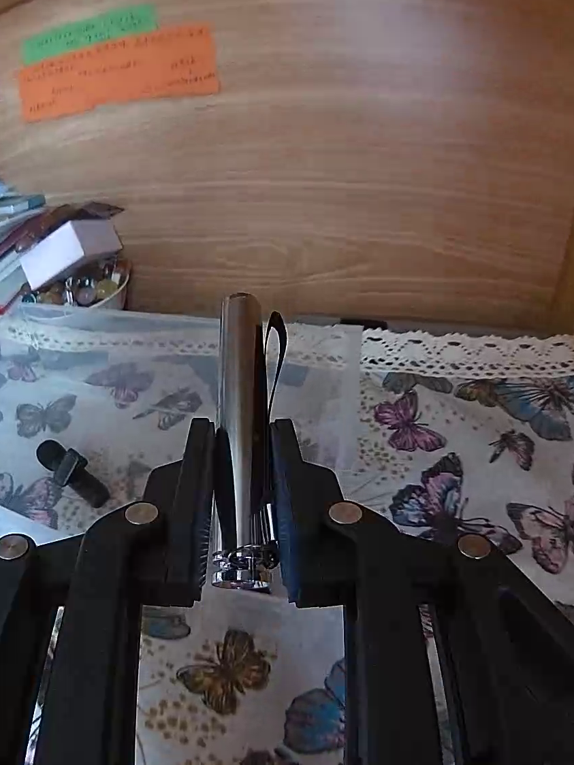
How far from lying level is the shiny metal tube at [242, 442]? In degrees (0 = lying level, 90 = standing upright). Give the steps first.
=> Ends: upper [241, 293]; lower [243, 589]
Axis, lower to upper (right, down, forward): [-0.07, -0.84, 0.54]
Up: [-0.01, -0.73, -0.69]
Result: 14 degrees
